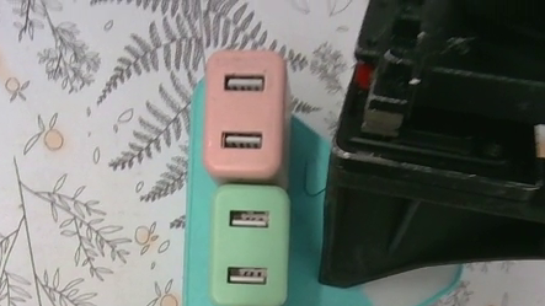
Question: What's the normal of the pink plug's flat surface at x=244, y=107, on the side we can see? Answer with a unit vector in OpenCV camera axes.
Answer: (-0.08, -0.26, -0.96)

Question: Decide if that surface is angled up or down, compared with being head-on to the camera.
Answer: up

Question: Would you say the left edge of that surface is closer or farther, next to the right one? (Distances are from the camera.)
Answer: farther

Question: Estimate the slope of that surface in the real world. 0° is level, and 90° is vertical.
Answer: 16°

